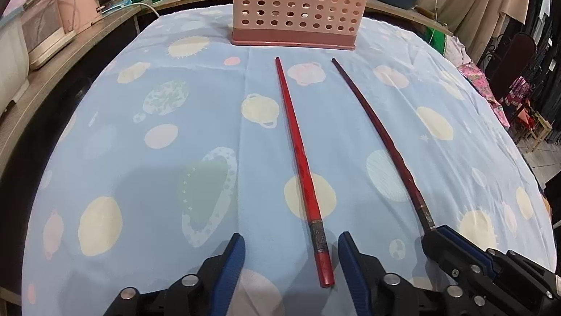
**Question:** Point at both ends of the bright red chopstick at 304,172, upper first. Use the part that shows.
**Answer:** 276,57 and 328,288

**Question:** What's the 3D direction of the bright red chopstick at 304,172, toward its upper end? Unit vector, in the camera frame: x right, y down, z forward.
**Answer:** [-0.13, -0.78, 0.61]

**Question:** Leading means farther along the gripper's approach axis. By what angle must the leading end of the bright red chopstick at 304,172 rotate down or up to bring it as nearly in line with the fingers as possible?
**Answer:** Turn it down by 42°.

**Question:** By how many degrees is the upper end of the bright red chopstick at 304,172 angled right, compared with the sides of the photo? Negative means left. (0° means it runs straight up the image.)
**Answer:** -13

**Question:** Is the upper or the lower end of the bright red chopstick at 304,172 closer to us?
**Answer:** Lower.

